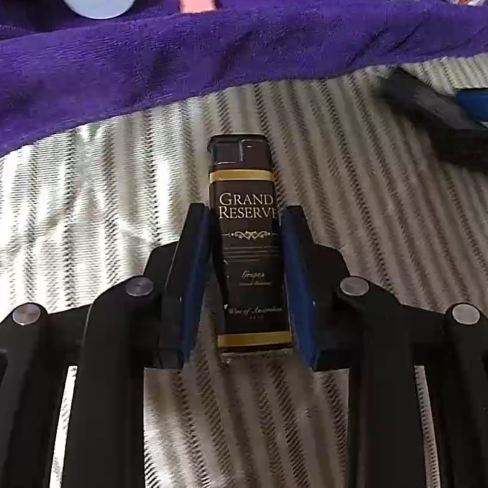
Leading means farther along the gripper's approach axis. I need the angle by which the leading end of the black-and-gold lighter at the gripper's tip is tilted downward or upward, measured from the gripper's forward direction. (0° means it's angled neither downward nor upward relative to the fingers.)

43 deg up.

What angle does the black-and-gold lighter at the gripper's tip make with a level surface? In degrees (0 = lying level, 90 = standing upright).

0 deg.

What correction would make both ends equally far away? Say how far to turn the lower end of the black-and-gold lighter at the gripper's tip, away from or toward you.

Turn it 14 deg away from me.

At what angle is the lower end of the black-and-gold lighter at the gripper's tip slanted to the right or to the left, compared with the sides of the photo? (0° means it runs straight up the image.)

4 deg right.

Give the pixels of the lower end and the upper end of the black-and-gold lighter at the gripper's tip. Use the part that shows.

(x=255, y=352) and (x=240, y=133)

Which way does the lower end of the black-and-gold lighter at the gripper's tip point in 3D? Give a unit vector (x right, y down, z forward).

[0.06, 0.97, -0.22]

